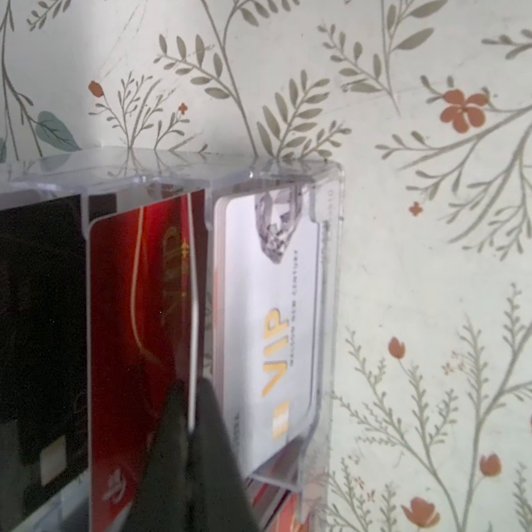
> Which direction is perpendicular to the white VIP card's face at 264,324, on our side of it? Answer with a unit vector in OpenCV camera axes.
(0.74, 0.27, -0.61)
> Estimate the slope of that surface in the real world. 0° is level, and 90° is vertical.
63 degrees
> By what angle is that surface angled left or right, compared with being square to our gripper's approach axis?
39 degrees right
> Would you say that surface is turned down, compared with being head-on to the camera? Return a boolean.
True
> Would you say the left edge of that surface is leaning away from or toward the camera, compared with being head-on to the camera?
Toward the camera
